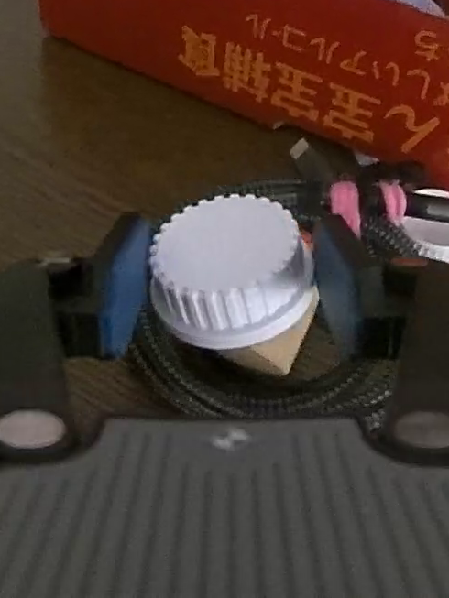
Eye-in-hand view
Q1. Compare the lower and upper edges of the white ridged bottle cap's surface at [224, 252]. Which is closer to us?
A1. the lower edge

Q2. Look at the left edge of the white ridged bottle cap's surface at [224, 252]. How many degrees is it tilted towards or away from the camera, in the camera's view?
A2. 7° away from the camera

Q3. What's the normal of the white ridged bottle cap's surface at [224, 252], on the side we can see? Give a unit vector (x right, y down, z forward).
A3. (-0.08, -0.72, -0.69)

